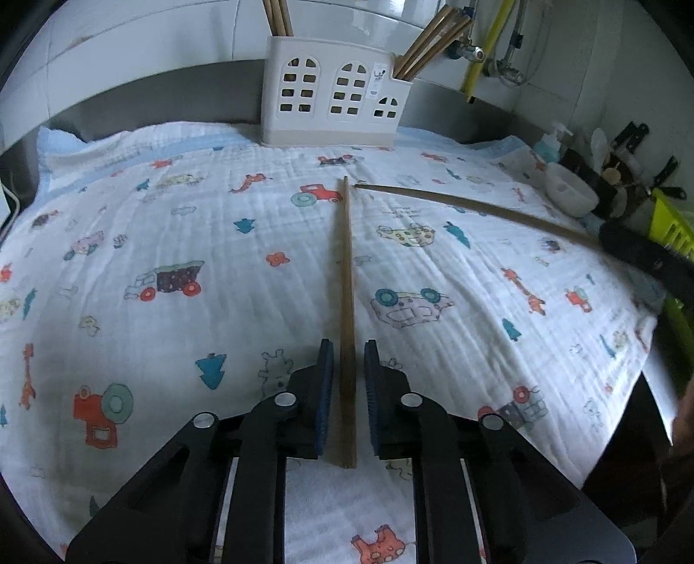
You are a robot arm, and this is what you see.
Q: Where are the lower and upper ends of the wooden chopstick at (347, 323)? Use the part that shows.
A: (348, 468) and (346, 176)
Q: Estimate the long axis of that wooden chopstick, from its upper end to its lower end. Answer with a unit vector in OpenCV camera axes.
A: x=0.00, y=0.76, z=-0.65
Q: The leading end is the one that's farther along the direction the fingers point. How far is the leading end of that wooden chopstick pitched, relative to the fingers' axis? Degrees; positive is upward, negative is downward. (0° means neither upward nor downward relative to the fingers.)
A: 33
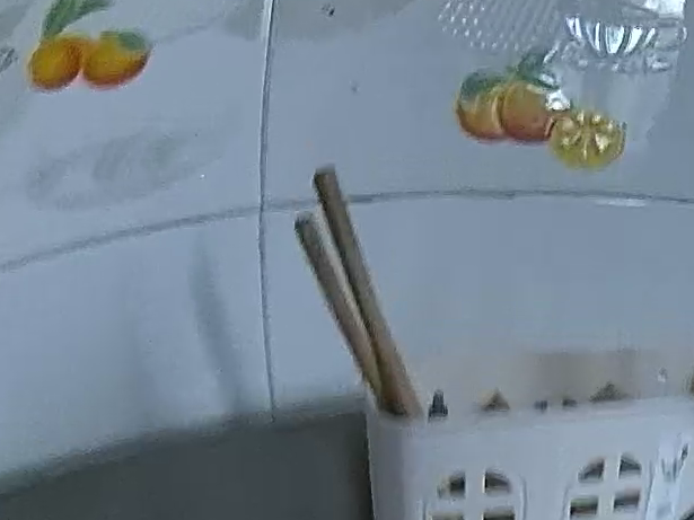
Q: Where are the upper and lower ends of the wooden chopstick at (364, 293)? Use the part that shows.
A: (321, 168) and (412, 419)
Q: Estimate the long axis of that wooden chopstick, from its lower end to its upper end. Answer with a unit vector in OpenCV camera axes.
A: x=-0.34, y=-0.88, z=-0.34
